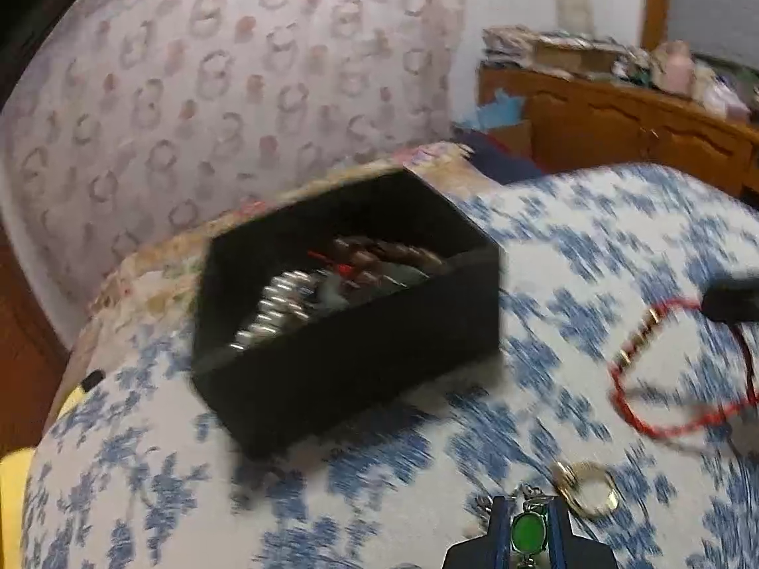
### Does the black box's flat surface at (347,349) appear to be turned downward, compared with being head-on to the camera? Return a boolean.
true

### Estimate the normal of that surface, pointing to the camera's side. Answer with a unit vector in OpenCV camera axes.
(0.28, 0.50, -0.82)

